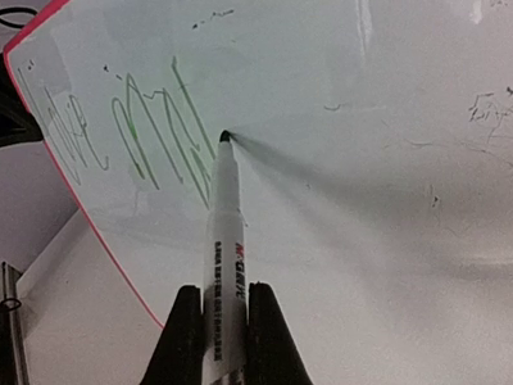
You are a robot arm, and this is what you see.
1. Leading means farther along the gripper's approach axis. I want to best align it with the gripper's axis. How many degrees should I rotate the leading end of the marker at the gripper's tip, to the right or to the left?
0 degrees
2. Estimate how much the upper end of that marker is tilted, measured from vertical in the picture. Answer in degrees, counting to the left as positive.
0
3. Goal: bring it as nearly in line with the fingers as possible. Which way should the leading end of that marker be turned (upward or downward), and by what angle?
turn it up by 4 degrees
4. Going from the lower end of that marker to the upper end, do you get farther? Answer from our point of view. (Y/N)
Y
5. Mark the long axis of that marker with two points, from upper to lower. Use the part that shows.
(225, 131) and (224, 384)
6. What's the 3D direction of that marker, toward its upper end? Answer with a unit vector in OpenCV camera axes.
[-0.06, -0.61, 0.79]
